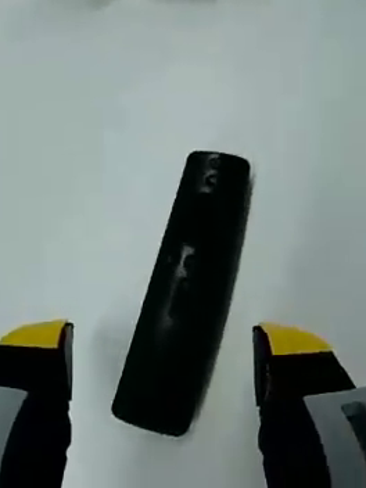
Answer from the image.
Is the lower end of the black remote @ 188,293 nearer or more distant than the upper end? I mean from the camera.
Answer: Nearer.
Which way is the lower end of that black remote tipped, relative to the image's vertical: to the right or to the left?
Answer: Left.
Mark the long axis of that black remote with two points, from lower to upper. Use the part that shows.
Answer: 148,429 and 221,152
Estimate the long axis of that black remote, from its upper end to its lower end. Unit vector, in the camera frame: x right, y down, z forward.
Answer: [-0.24, 0.93, -0.29]
